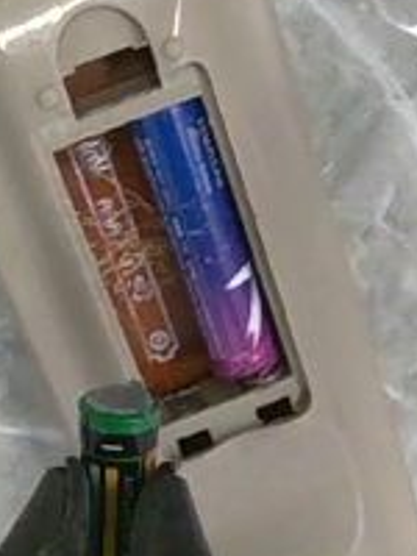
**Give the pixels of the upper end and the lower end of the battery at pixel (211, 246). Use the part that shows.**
(164, 108) and (257, 382)

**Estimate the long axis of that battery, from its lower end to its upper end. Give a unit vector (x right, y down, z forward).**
(-0.30, -0.86, -0.41)

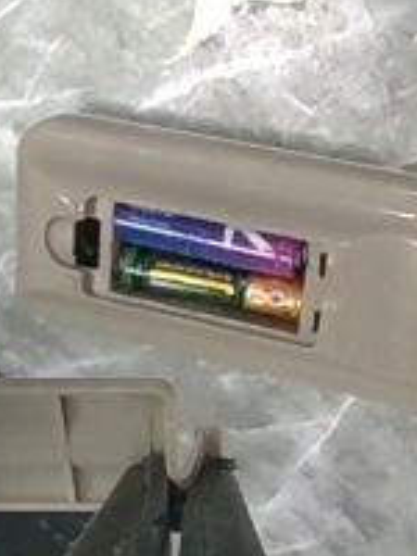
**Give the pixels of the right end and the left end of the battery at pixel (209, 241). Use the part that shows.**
(306, 263) and (112, 219)

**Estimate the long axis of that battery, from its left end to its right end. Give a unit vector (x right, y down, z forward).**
(0.91, 0.21, -0.35)

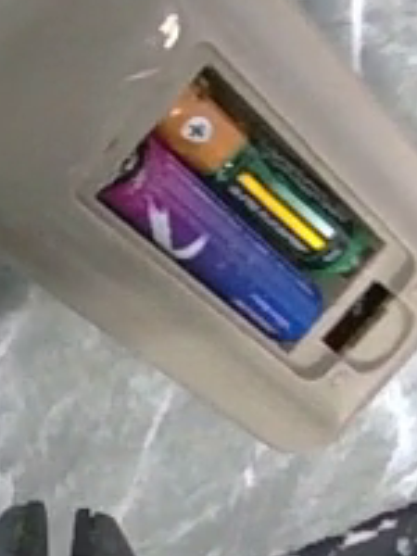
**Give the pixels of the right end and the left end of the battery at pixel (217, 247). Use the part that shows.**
(310, 328) and (123, 167)

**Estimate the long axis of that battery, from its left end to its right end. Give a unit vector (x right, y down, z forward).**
(0.57, 0.47, 0.67)

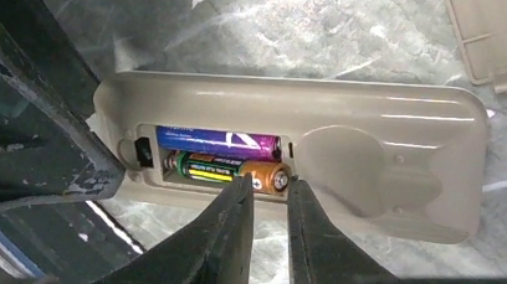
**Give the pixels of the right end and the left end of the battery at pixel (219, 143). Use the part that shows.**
(282, 149) and (155, 137)

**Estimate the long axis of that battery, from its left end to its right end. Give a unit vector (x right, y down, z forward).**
(0.91, 0.09, -0.39)

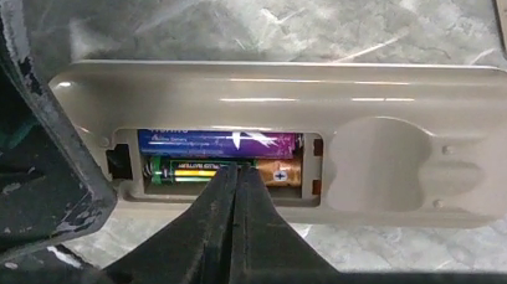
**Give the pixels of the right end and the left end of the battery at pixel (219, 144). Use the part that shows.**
(300, 145) and (138, 144)

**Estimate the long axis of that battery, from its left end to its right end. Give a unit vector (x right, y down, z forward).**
(1.00, 0.00, -0.06)

